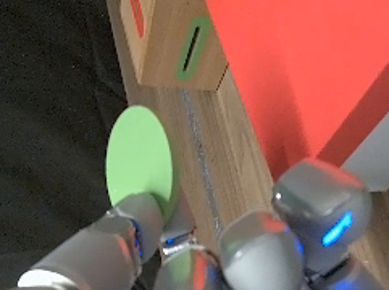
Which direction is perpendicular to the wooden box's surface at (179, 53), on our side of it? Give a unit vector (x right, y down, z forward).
x=0.24, y=0.80, z=-0.55
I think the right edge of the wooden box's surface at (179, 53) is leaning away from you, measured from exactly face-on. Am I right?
Yes.
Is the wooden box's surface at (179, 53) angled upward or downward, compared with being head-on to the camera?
Down.
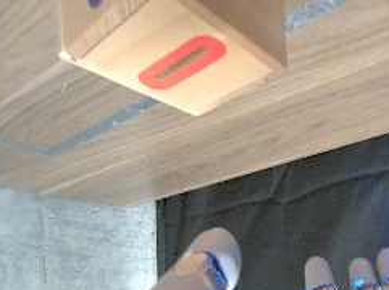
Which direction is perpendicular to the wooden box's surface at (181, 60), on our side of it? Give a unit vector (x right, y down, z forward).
x=0.02, y=0.92, z=-0.38
